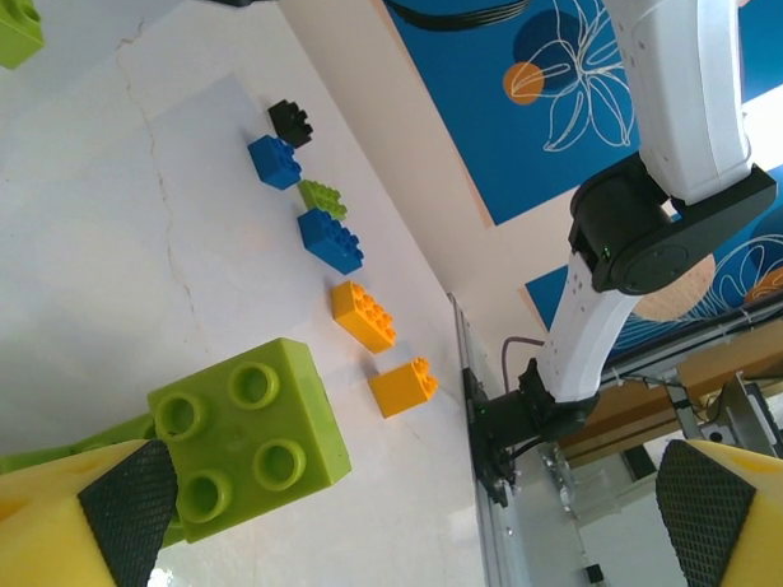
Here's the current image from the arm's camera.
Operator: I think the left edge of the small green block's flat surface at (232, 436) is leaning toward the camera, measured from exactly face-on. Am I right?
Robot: No
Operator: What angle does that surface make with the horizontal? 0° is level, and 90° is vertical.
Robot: 77 degrees
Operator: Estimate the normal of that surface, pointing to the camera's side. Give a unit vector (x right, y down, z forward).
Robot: x=-0.15, y=-0.24, z=-0.96
